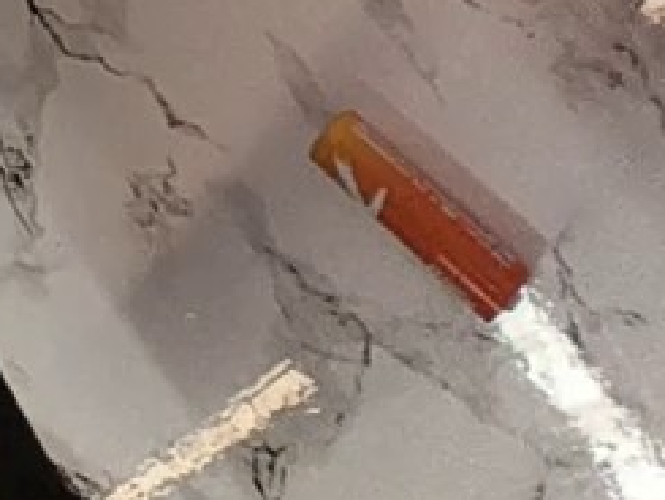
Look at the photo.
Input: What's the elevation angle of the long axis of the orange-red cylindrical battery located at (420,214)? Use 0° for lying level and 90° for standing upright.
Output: 2°
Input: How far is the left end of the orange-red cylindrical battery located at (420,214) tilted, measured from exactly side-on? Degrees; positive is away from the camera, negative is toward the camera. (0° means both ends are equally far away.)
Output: 4
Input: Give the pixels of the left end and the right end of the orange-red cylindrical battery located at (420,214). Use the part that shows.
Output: (326,128) and (513,301)
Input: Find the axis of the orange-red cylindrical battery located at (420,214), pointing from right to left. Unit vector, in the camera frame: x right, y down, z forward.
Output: x=-0.72, y=-0.68, z=0.11
